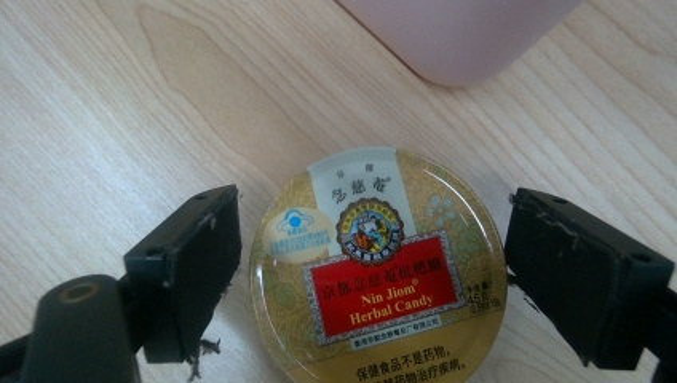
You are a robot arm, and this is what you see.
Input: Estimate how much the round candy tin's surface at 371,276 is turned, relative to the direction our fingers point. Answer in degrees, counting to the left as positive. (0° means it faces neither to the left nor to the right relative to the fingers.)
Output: -3
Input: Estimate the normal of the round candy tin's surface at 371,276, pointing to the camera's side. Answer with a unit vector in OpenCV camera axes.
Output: x=0.05, y=-0.15, z=-0.99
